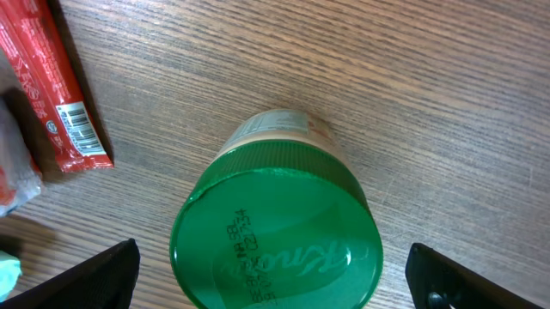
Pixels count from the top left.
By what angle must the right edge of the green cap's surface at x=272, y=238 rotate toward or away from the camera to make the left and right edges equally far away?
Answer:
turn it 3 degrees away from the camera
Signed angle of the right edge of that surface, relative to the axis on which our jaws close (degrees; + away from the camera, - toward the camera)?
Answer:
-3
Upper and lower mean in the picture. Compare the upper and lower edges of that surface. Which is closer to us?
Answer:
upper
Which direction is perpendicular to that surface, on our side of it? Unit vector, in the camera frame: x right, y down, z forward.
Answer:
[-0.04, 0.28, -0.96]
